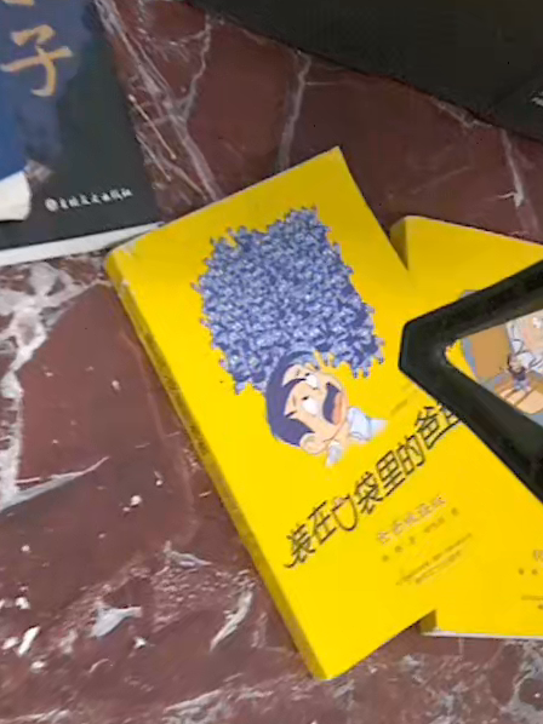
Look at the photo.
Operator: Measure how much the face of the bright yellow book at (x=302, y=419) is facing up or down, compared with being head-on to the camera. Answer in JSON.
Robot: {"direction": "up", "degrees": 17}
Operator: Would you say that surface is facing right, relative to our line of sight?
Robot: yes
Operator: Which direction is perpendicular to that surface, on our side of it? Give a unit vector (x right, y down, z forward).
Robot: x=0.48, y=-0.31, z=-0.82
